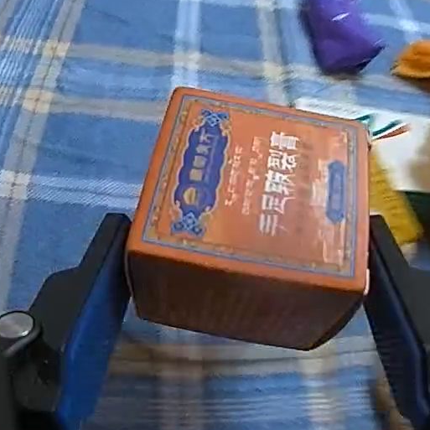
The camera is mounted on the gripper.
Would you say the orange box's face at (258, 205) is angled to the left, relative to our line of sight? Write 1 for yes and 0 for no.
0

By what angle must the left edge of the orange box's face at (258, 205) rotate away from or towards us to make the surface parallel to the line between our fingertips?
Turn it 8° away from us.

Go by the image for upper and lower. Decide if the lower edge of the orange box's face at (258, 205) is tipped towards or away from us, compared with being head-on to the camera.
Towards.

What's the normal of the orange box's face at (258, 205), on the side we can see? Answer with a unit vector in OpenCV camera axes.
[0.09, -0.46, -0.88]

